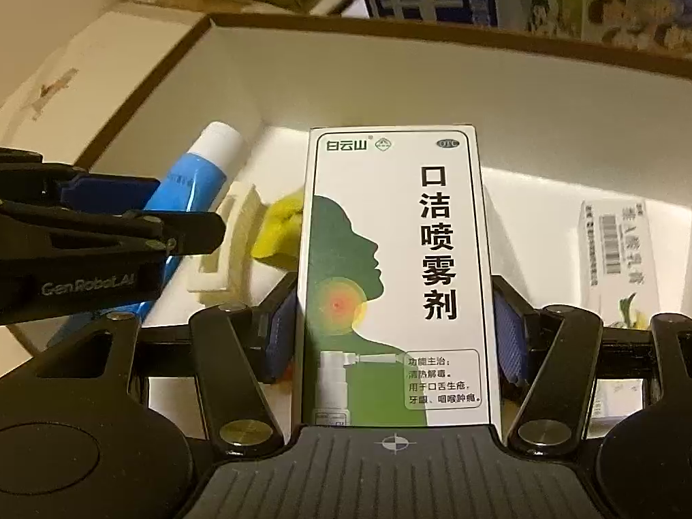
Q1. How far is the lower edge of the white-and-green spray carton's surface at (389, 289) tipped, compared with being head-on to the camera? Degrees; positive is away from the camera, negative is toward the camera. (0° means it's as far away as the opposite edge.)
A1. -18

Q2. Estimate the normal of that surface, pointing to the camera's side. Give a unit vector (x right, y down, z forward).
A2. [-0.13, -0.36, -0.92]

